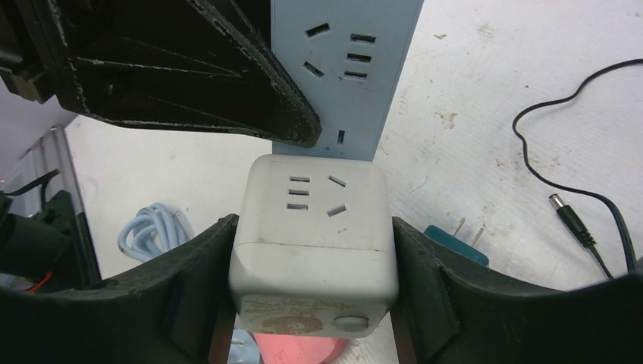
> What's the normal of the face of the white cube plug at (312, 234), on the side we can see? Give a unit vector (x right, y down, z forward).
[0.08, -0.63, -0.77]
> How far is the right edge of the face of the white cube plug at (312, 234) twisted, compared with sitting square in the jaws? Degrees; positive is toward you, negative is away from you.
-4
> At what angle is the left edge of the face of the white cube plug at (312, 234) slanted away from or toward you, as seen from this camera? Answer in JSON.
{"direction": "toward", "degrees": 4}
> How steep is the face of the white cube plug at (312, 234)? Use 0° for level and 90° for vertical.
30°.
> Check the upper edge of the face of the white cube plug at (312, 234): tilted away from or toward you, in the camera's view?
Away.
